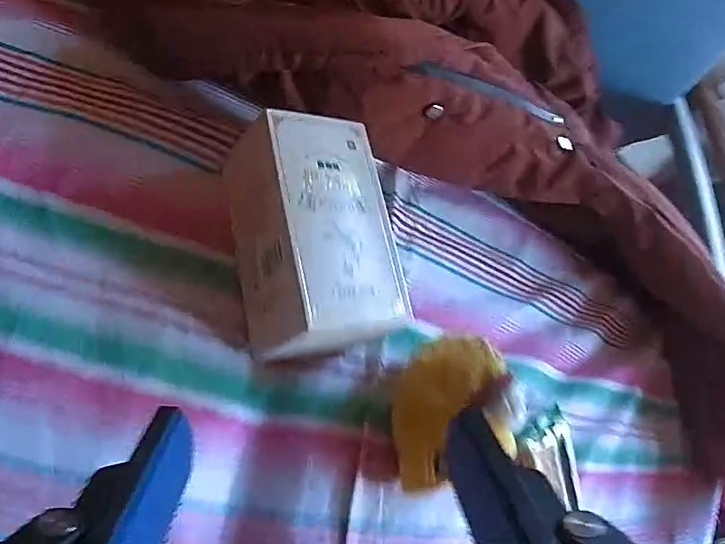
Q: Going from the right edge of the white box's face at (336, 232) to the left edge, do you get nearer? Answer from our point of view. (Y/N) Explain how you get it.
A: Normal (right, down, forward): [0.56, -0.33, -0.76]
Result: Y
